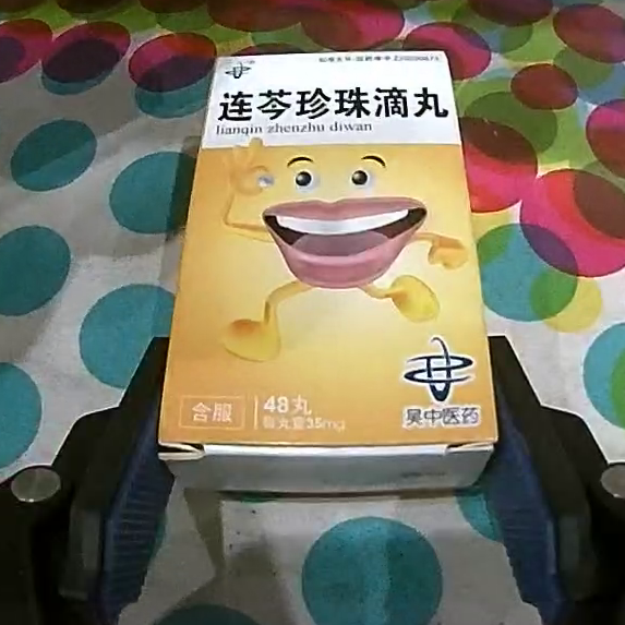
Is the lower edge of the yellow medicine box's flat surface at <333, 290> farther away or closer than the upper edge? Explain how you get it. Normal (right, down, forward): x=-0.02, y=-0.42, z=-0.91
Result: Closer
